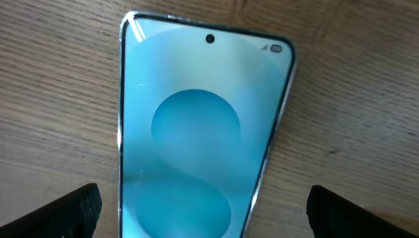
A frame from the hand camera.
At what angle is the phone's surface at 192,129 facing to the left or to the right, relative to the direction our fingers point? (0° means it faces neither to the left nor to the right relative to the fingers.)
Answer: Left by 1 degree
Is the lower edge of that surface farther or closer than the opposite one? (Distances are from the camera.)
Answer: Farther
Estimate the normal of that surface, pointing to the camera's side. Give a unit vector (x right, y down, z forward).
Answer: x=-0.01, y=0.34, z=-0.94
